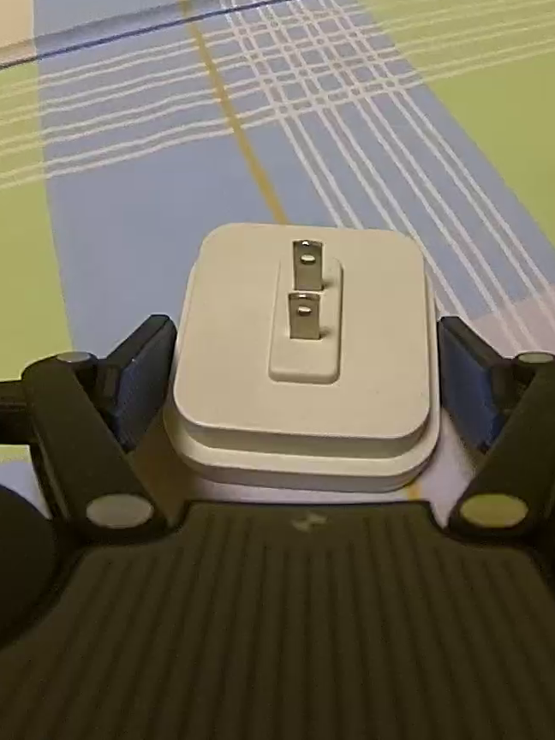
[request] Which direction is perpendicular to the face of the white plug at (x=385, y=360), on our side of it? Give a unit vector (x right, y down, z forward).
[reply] (-0.03, -0.44, -0.90)
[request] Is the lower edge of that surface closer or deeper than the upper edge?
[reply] closer
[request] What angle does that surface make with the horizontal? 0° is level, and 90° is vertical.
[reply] 3°
